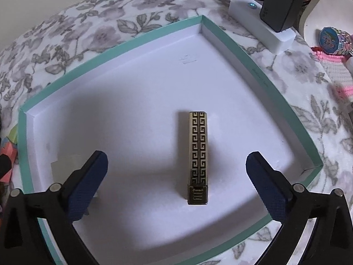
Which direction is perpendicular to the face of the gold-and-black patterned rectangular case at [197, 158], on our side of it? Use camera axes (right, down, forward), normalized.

(-0.06, -0.29, -0.96)

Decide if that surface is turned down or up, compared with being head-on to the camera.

Up

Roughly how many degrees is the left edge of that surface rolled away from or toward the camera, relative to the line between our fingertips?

4° away

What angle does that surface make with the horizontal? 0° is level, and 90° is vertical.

0°

